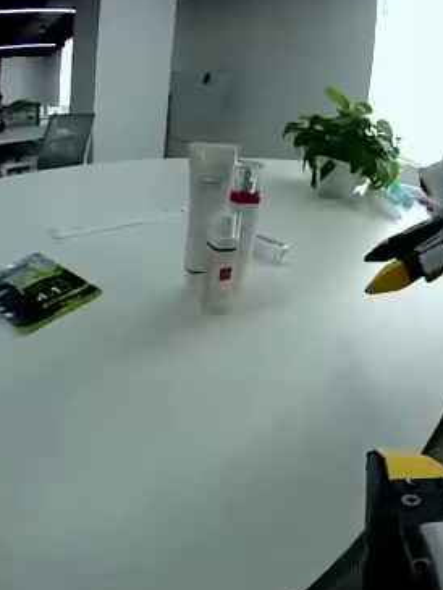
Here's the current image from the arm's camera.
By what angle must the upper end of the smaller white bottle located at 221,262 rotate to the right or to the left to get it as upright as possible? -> Turn it right by 5 degrees
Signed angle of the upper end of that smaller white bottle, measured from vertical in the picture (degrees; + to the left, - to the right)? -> -3
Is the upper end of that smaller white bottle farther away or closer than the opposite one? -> Closer
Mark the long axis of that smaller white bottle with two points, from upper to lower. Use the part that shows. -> 224,211 and 218,313
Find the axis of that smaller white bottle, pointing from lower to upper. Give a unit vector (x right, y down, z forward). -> x=0.06, y=-0.87, z=-0.49
